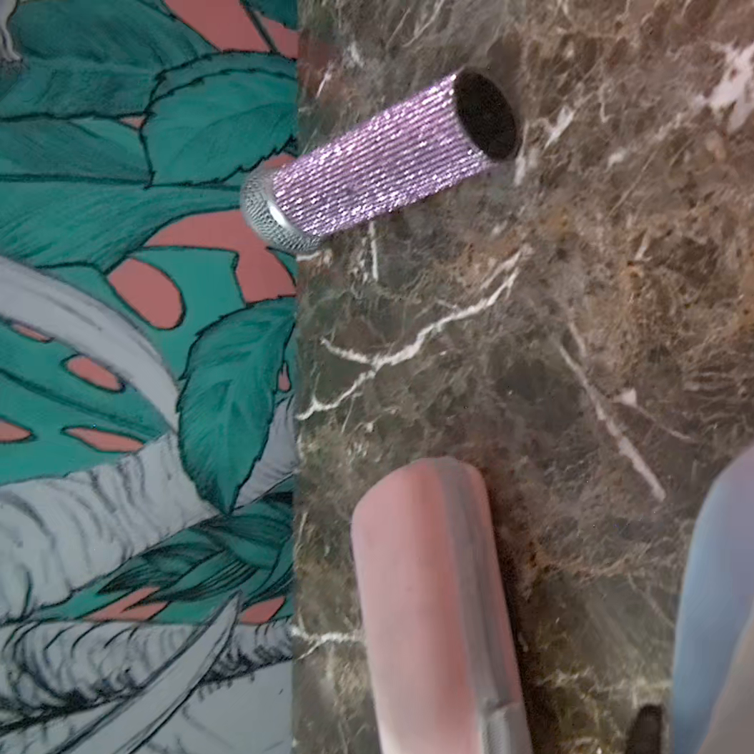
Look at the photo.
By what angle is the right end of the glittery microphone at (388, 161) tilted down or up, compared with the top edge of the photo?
up by 27°
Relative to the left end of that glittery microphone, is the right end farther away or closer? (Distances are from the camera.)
closer
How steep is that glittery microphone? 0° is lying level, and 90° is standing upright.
2°
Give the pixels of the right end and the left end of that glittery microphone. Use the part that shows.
(508, 101) and (254, 229)
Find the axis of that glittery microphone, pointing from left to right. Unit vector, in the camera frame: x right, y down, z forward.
[0.46, -0.06, -0.89]
